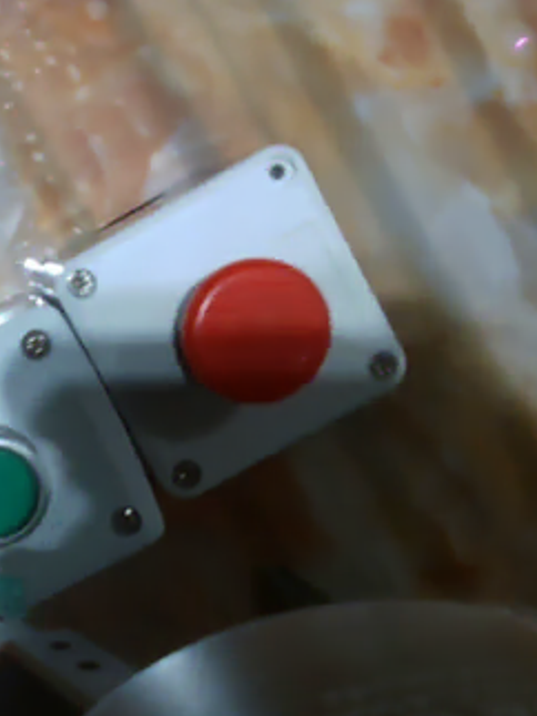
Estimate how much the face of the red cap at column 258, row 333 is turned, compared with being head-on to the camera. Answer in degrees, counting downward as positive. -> 5
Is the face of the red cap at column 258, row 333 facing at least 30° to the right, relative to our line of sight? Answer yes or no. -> no
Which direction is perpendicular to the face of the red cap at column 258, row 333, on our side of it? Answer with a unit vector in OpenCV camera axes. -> (0.29, 0.11, -0.95)
